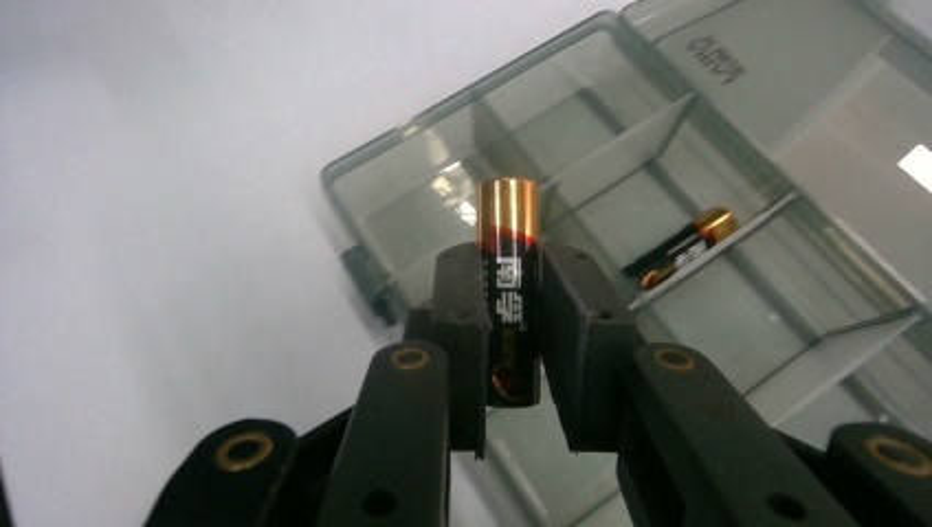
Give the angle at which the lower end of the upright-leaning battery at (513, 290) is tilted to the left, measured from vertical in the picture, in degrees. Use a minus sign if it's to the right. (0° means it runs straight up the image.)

-2

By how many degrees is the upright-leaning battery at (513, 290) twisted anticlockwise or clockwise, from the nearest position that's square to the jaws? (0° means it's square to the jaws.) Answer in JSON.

{"direction": "anticlockwise", "degrees": 2}

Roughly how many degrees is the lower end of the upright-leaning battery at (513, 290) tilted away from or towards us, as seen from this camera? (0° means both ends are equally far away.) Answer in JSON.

{"direction": "towards", "degrees": 3}

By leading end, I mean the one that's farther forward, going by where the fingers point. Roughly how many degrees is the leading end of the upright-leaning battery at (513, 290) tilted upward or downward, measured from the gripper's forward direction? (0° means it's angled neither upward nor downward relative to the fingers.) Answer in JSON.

{"direction": "up", "degrees": 66}

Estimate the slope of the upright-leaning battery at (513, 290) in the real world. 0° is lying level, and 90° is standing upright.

12 degrees

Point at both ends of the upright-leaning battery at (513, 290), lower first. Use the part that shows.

(517, 405) and (508, 178)

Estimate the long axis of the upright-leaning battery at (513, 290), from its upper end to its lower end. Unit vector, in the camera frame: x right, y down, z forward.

x=0.03, y=0.99, z=-0.11

